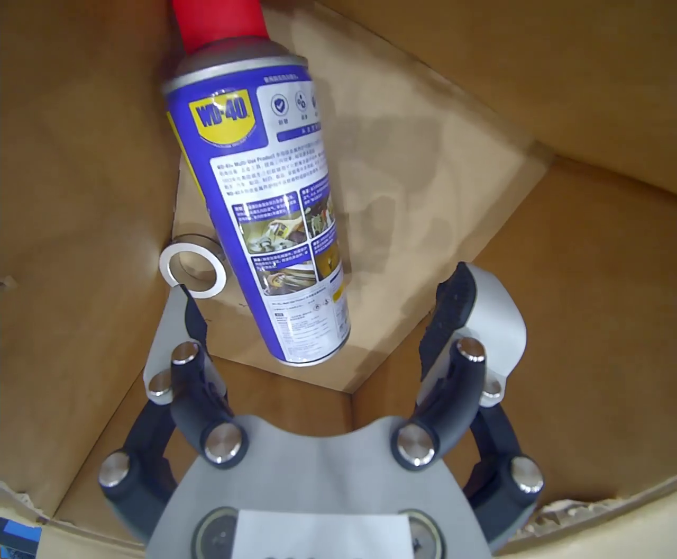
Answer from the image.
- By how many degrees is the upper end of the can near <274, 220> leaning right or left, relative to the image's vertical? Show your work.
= Ends: upper <224, 39>; lower <314, 364>
Result: Left by 15 degrees
